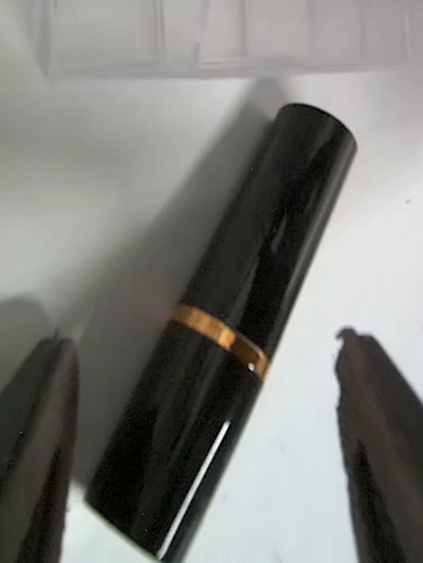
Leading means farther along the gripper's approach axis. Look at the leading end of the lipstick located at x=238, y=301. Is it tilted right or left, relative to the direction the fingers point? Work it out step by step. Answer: Ends: upper x=322, y=111; lower x=131, y=540
Axis, lower to upper (right, down, forward): x=0.47, y=-0.87, z=0.15
Fingers: x=0.00, y=-0.75, z=0.66
Result: right
